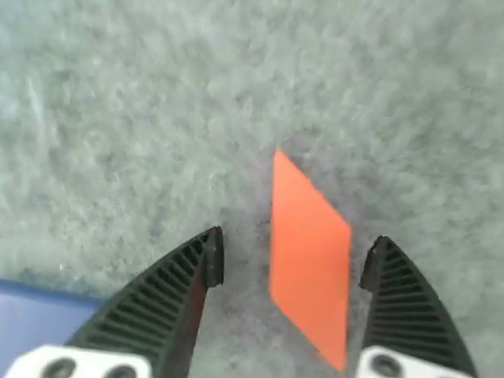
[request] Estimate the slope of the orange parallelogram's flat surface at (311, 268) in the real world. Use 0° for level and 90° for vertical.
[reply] 3 degrees
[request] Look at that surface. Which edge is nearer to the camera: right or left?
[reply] Left
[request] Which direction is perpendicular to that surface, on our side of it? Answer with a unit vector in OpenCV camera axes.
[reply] (0.13, 0.01, -0.99)
